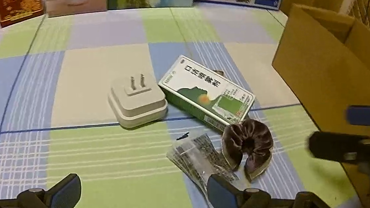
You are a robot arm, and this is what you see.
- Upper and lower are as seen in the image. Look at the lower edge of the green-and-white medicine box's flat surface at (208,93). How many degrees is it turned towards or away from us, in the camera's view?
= 29° towards us.
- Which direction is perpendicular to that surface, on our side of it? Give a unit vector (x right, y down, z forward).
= x=0.01, y=-0.44, z=-0.90
